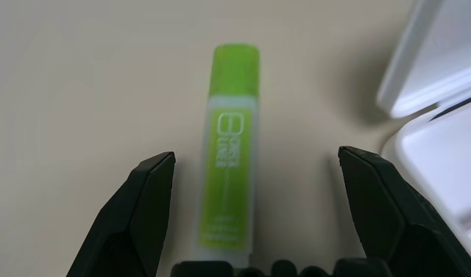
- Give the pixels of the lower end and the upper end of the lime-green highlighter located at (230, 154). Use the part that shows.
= (224, 267) and (236, 43)
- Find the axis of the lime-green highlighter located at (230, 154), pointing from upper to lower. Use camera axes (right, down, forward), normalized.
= x=-0.04, y=0.90, z=-0.44
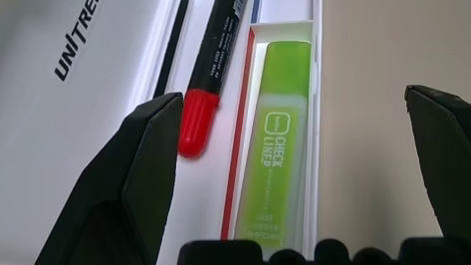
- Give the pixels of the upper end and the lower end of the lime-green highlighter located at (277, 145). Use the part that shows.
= (289, 40) and (264, 256)
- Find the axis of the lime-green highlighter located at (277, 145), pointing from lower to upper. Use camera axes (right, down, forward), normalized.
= x=0.16, y=-0.90, z=0.40
